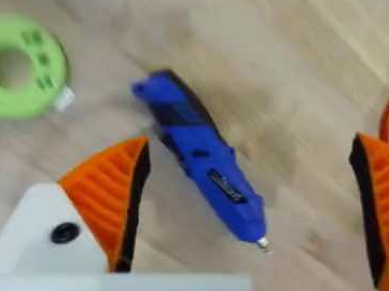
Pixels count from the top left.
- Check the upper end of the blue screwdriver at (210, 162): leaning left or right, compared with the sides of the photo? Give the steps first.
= Ends: upper (153, 72); lower (267, 254)
Result: left
